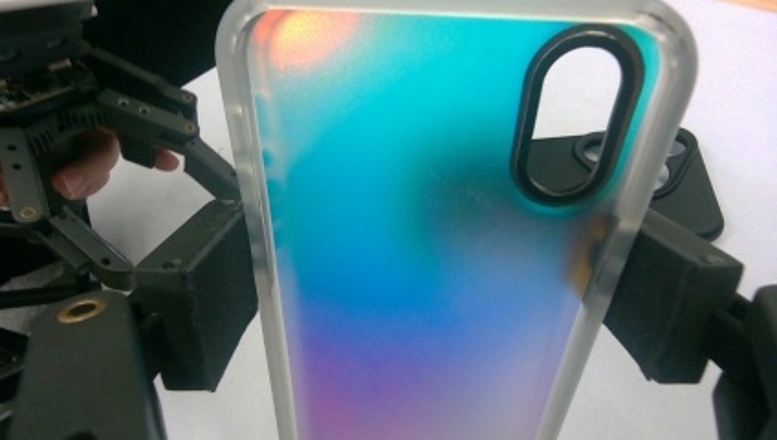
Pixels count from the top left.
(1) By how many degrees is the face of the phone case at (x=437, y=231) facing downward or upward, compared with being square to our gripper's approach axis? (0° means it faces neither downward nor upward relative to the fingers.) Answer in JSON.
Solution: {"direction": "down", "degrees": 8}
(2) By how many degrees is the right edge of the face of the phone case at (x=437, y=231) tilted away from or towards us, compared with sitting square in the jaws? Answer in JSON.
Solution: {"direction": "towards", "degrees": 4}
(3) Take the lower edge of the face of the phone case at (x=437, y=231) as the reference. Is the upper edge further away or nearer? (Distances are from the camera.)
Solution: Nearer.
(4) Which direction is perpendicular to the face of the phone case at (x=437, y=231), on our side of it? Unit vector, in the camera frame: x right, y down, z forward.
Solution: (-0.06, 0.44, -0.90)
